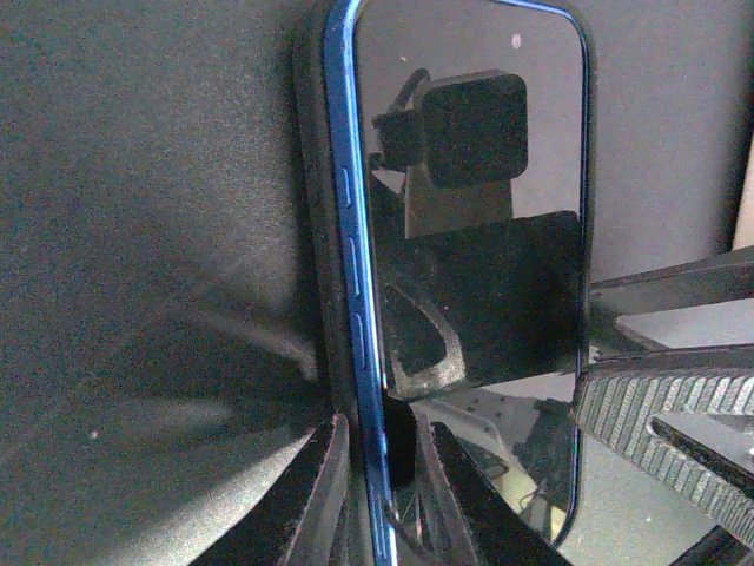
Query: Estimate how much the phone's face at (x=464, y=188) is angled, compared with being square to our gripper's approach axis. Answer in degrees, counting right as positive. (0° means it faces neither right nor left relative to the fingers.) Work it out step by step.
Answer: Normal (right, down, forward): [0.51, 0.14, -0.85]
Fingers: [0.02, -0.42, 0.91]
Result: 32
